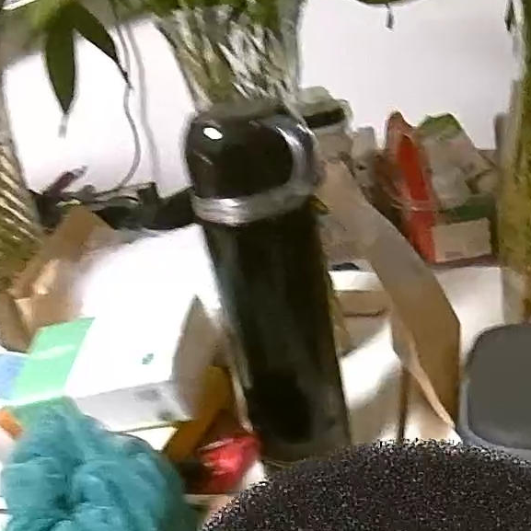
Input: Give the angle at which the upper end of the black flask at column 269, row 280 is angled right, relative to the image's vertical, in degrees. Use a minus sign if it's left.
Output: -9
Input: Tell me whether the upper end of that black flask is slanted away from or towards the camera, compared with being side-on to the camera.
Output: towards
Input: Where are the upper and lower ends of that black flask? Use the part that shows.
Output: column 241, row 101 and column 296, row 462
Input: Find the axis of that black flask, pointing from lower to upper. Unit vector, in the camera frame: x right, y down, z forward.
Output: [-0.14, -0.89, -0.44]
